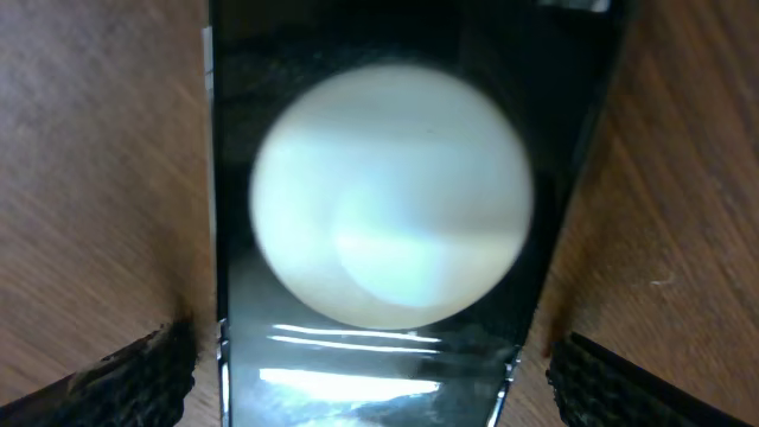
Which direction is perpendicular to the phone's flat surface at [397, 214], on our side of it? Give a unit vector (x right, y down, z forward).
[0.02, 0.35, -0.94]
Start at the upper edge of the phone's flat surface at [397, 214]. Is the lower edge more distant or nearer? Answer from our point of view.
more distant
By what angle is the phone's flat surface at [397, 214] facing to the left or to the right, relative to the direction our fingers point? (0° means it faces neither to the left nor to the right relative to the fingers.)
to the right by 2°
